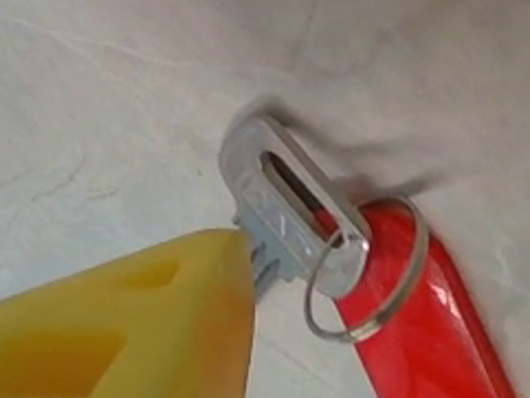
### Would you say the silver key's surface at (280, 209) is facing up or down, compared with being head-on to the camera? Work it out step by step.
Normal (right, down, forward): (-0.69, 0.57, -0.44)
Result: Down

